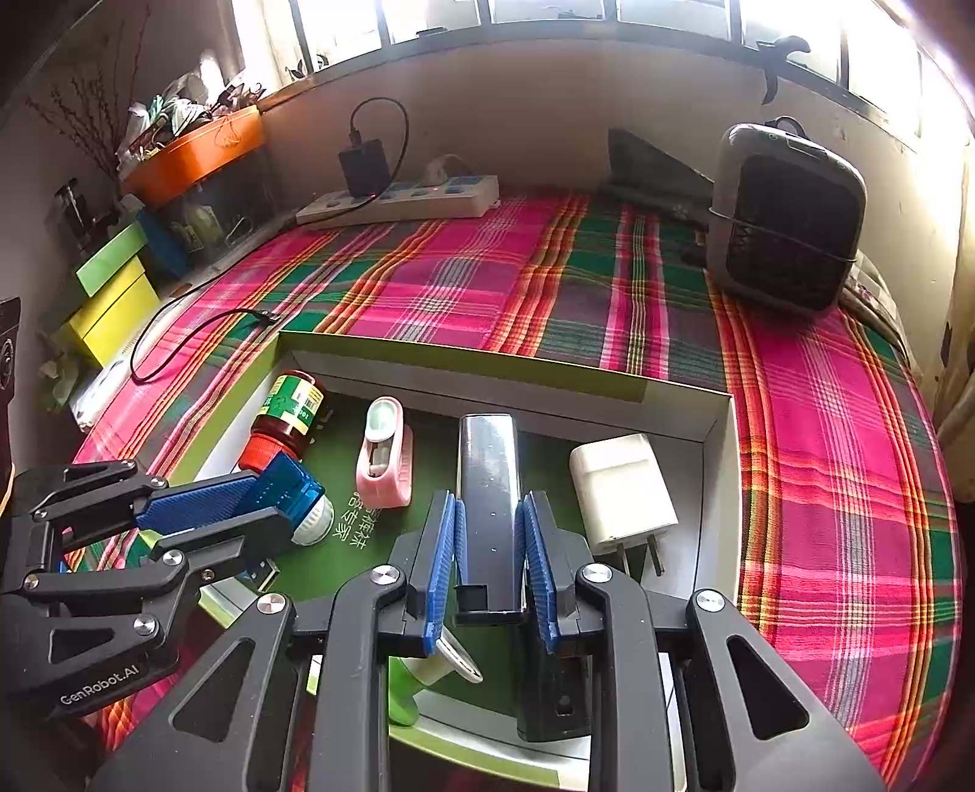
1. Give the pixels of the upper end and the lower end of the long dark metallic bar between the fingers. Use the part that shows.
x=487, y=414 and x=492, y=624
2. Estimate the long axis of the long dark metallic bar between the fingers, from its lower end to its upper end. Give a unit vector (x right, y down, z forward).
(-0.02, -0.76, 0.65)
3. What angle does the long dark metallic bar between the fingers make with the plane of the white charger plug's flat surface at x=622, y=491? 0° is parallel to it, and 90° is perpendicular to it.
3 degrees
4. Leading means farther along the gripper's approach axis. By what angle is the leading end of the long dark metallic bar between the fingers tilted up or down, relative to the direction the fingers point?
37 degrees up
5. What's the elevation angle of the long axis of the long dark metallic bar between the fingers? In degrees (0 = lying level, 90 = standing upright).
1 degree
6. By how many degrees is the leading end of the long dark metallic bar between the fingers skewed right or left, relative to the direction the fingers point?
1 degree left
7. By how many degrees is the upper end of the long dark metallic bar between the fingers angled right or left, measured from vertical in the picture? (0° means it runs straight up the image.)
1 degree left
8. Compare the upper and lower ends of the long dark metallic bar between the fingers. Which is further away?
Upper
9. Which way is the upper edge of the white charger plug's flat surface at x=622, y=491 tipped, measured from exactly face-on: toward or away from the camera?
Away
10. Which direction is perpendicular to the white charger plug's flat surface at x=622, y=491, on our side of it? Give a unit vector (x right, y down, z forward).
(-0.12, -0.60, -0.79)
